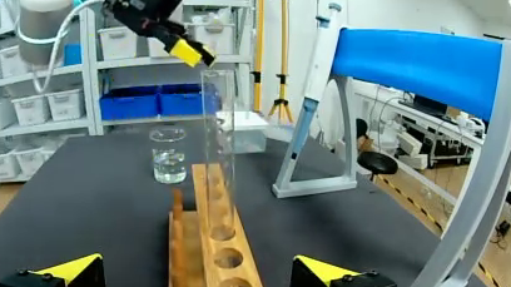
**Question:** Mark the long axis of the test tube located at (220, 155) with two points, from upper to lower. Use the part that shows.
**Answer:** (217, 70) and (221, 240)

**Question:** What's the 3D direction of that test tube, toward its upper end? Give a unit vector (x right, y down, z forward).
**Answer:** (0.02, -0.96, -0.28)

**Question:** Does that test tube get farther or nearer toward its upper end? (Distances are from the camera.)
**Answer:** nearer

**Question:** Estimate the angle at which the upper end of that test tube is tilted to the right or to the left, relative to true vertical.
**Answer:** to the left by 2 degrees

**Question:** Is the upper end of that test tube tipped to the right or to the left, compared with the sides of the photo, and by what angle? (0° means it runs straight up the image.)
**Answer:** to the left by 1 degree

